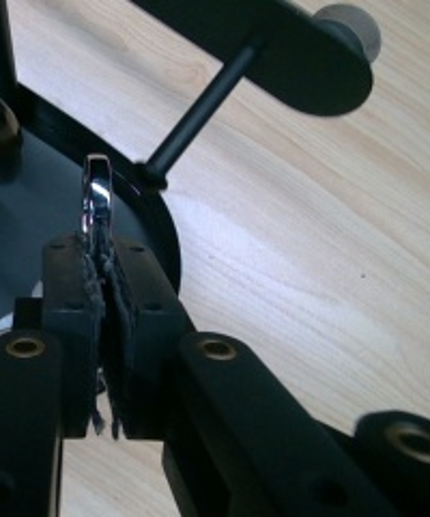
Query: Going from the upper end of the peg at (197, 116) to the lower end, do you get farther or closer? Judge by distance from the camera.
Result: Closer.
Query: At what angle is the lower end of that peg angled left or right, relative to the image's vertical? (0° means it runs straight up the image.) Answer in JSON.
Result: {"direction": "left", "degrees": 39}
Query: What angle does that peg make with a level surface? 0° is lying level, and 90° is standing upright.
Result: 2 degrees.
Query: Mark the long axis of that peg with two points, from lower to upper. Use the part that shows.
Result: (143, 183) and (259, 38)
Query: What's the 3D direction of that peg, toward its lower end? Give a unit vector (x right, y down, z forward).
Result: (-0.55, 0.77, -0.34)
